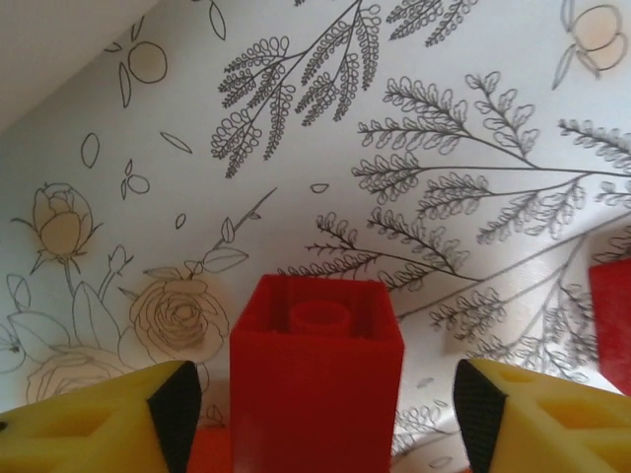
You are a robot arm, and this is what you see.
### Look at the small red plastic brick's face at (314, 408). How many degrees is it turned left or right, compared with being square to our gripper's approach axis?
left by 3 degrees

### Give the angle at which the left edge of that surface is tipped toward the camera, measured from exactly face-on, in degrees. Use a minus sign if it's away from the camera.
-5

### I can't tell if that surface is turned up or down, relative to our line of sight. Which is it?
down

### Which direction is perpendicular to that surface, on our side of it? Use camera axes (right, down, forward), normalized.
(-0.07, 0.24, -0.97)

